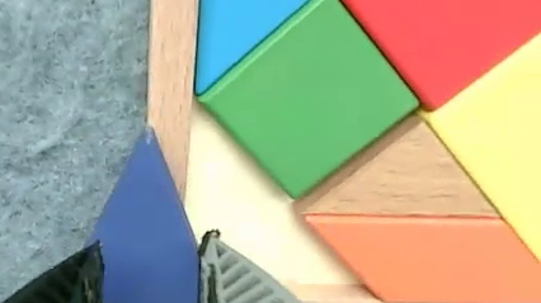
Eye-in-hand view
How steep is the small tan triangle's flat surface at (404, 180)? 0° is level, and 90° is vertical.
0°

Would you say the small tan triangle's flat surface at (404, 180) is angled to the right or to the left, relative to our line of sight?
right

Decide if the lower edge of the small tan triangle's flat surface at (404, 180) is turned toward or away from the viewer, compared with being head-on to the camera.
away

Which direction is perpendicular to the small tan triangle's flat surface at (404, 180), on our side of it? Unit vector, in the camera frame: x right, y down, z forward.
[0.19, 0.36, -0.91]

